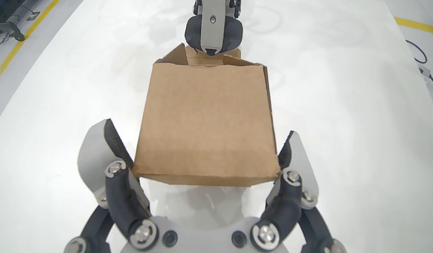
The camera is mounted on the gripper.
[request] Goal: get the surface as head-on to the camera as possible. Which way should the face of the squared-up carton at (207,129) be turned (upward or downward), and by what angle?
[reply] Turn it 20 degrees down.
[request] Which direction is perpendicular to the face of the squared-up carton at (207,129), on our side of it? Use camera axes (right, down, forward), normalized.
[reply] (0.04, -0.37, -0.93)
